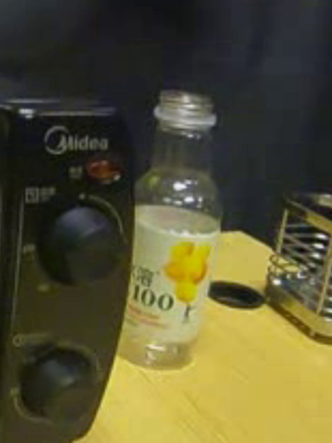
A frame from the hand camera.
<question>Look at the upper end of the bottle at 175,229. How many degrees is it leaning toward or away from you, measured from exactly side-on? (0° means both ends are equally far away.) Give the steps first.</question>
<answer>Ends: upper 178,89; lower 157,369
Axis, lower to upper (right, down, forward): [0.09, -0.99, -0.11]
Result: 7 degrees toward</answer>
